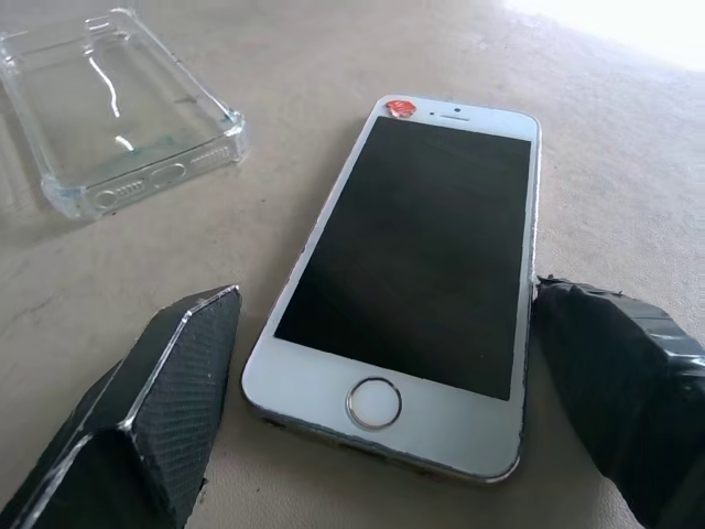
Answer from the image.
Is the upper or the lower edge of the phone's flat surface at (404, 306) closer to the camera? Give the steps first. Normal (right, down, forward): (-0.01, -0.62, -0.79)
Result: Lower.
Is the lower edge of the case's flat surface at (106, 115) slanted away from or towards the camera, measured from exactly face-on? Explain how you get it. Normal (right, down, forward): (0.00, -0.61, -0.79)
Result: Towards.
